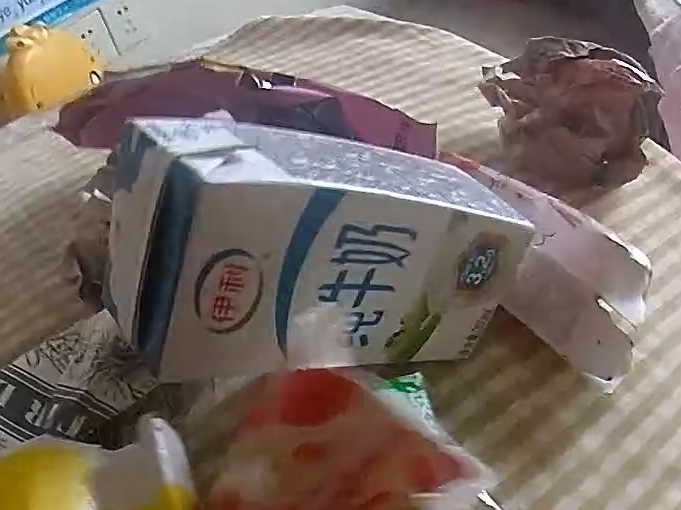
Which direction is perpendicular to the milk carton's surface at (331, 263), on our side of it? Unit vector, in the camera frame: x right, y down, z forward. [0.58, 0.49, -0.65]
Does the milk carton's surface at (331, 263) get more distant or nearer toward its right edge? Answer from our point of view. More distant
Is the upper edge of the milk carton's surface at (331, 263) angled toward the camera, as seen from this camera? Yes
